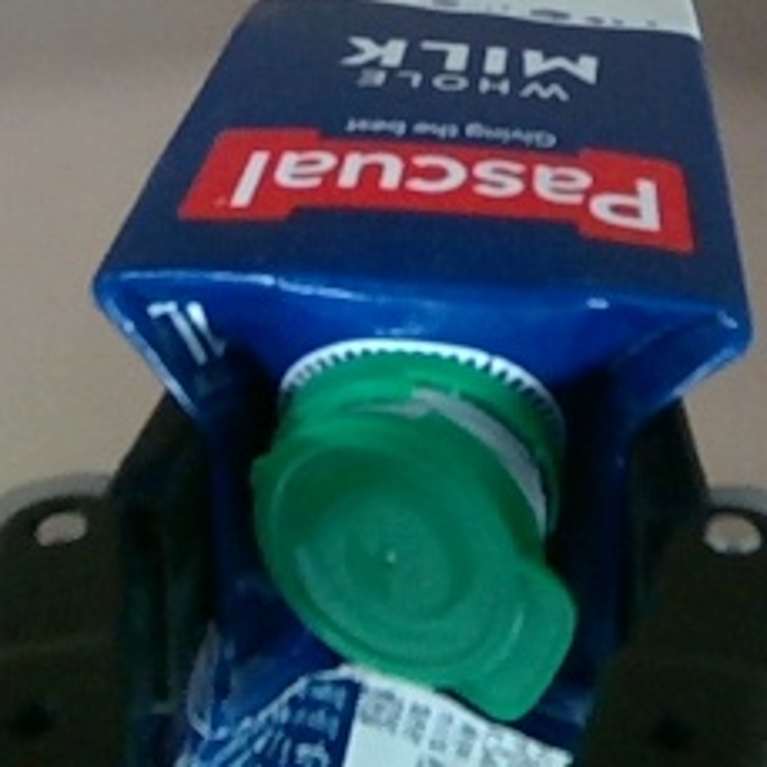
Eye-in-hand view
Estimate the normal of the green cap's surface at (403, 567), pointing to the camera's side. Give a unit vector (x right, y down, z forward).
x=-0.31, y=0.50, z=-0.81

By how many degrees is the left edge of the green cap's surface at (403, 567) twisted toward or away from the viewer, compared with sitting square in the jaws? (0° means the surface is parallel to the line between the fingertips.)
away by 13 deg

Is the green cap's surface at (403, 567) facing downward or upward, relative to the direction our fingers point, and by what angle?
down by 8 deg

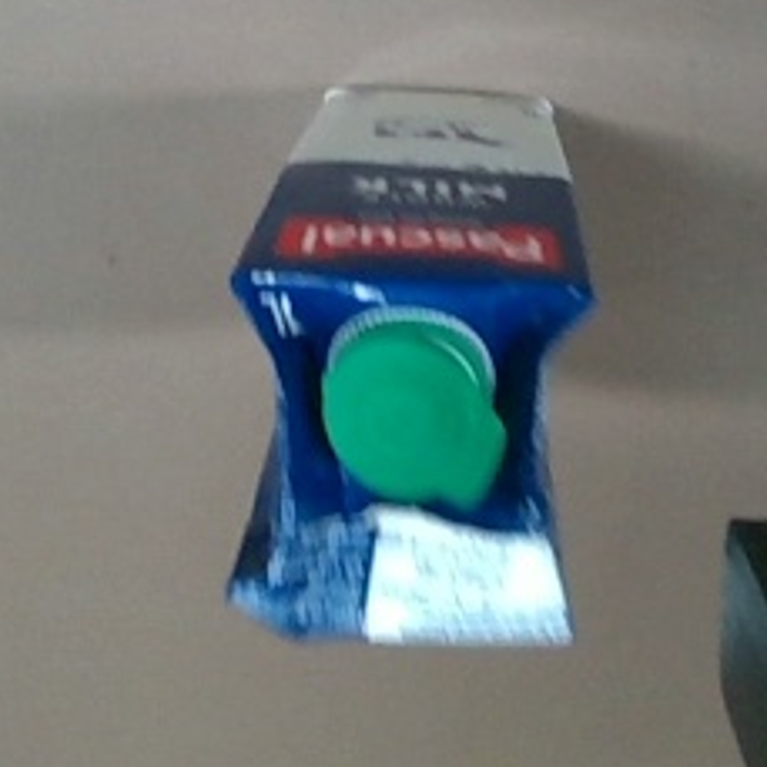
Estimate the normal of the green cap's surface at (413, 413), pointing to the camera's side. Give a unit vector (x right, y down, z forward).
x=-0.10, y=0.35, z=-0.93

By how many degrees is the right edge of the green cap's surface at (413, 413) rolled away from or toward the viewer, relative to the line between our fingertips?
toward by 4 deg

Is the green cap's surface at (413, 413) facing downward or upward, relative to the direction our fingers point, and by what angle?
down by 3 deg

